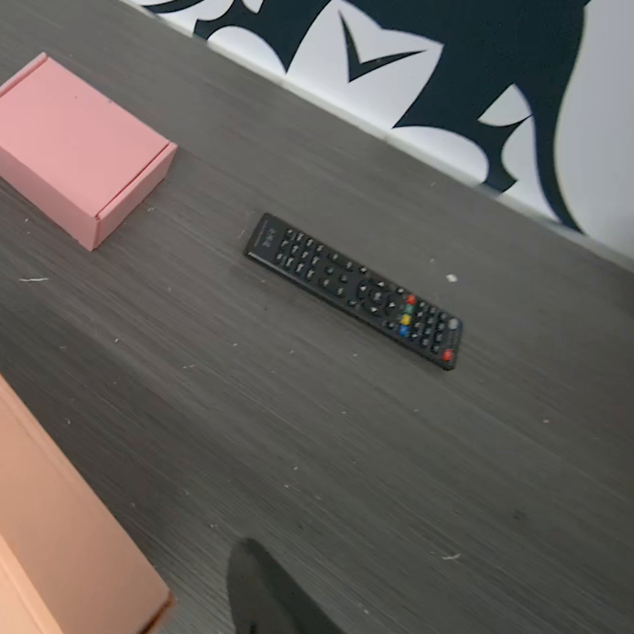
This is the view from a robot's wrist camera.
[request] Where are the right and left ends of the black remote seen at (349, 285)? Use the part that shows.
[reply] (465, 353) and (253, 230)
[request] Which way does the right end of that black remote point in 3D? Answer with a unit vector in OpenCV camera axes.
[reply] [0.81, 0.51, 0.30]
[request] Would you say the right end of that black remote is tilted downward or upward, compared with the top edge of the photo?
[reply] down
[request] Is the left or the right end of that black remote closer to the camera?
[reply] left
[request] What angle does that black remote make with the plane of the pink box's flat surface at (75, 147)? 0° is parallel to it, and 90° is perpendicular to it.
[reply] 4°
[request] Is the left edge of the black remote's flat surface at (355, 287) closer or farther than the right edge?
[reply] closer
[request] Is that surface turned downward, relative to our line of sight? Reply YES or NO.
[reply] NO
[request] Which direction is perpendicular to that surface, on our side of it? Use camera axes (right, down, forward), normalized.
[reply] [0.50, -0.34, -0.80]
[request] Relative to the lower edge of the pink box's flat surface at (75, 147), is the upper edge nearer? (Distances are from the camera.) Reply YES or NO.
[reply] NO
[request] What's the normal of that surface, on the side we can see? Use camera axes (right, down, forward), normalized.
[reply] [0.45, -0.39, -0.81]
